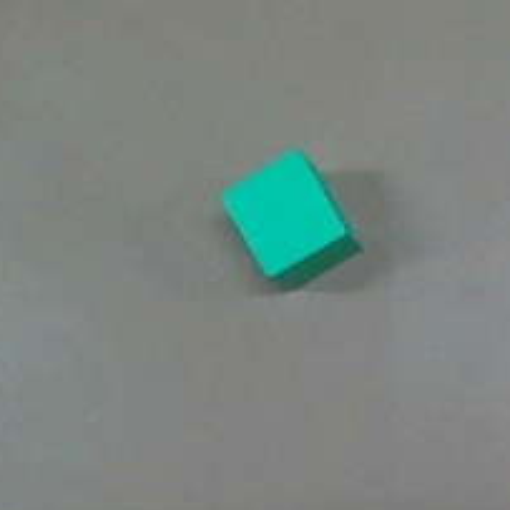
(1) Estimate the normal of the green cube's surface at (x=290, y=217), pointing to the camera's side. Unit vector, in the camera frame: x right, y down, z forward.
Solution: x=-0.29, y=-0.11, z=-0.95
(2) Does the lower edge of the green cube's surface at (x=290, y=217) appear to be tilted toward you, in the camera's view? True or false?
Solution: true
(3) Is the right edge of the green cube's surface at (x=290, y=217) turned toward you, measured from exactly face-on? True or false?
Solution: true
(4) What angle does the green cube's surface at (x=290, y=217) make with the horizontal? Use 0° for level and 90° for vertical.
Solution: 1°
